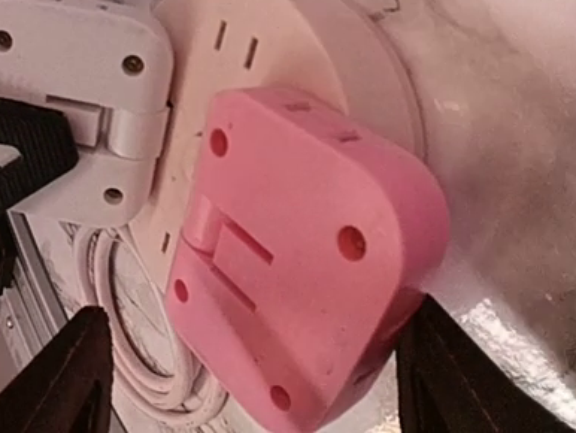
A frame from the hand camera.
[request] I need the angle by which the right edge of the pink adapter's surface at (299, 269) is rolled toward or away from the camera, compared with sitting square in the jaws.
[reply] 49 deg toward the camera
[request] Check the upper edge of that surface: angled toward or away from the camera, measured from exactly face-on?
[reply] toward the camera
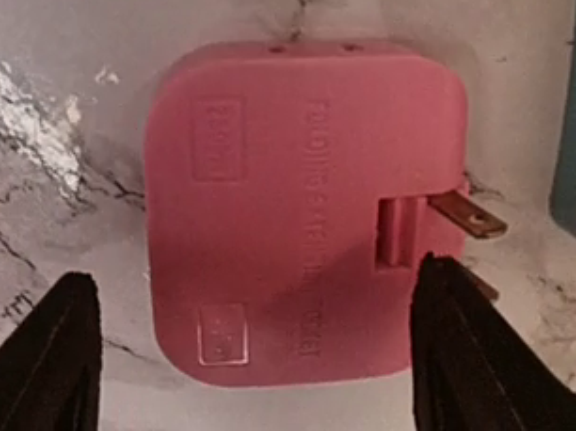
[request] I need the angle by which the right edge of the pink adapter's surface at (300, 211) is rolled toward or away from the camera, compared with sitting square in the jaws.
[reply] 3 deg away from the camera
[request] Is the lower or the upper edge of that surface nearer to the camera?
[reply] the upper edge
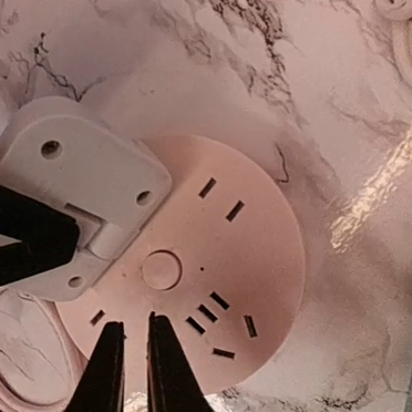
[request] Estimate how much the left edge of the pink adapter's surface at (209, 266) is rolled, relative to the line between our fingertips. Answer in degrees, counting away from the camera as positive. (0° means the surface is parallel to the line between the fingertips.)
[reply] 26
